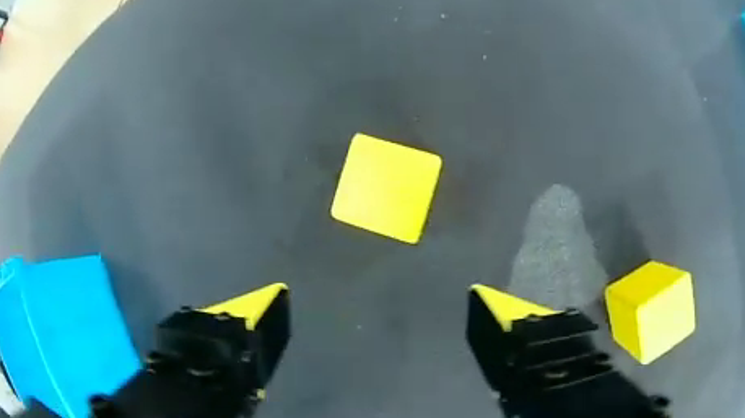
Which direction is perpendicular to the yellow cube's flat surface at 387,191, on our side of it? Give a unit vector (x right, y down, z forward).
(-0.15, 0.12, -0.98)
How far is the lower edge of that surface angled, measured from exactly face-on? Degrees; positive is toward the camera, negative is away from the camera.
-4
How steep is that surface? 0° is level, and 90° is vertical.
4°.
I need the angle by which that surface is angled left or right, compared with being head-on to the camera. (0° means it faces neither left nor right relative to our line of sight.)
6° left.
